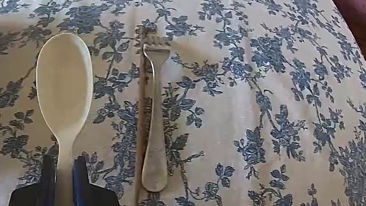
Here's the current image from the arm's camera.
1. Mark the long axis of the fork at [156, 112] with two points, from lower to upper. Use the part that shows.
[152, 191] and [155, 33]
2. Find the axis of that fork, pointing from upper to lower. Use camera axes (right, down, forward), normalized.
x=0.05, y=0.77, z=-0.63
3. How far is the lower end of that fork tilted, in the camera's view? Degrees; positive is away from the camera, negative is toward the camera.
-41
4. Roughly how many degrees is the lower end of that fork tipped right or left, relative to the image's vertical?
1 deg left
